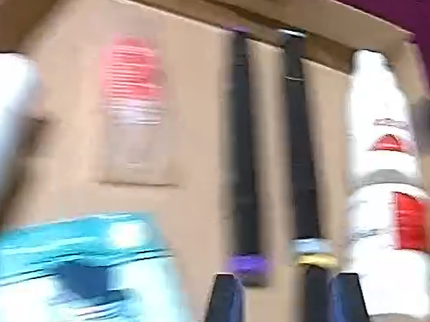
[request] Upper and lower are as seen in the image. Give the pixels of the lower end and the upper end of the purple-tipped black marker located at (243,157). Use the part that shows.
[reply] (249,286) and (239,28)
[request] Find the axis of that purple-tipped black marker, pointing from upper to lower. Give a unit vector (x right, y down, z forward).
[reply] (0.00, 0.78, -0.63)
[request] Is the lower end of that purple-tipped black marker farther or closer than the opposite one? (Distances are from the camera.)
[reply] closer
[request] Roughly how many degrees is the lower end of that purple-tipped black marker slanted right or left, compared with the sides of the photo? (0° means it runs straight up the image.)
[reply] right by 2°
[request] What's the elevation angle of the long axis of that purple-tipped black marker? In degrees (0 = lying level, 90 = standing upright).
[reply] 0°
